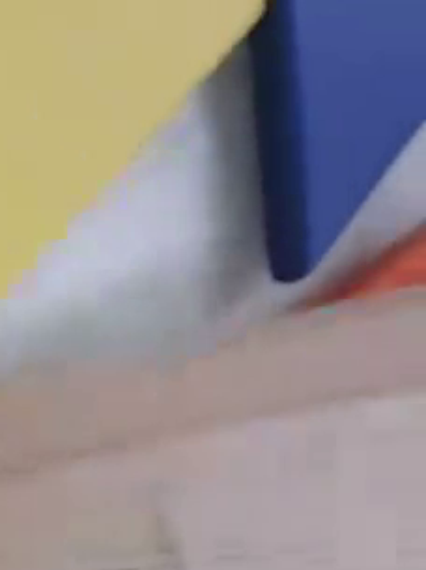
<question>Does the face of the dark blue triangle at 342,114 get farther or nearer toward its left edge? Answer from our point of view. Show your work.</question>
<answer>Normal (right, down, forward): [0.45, 0.18, -0.88]
Result: nearer</answer>
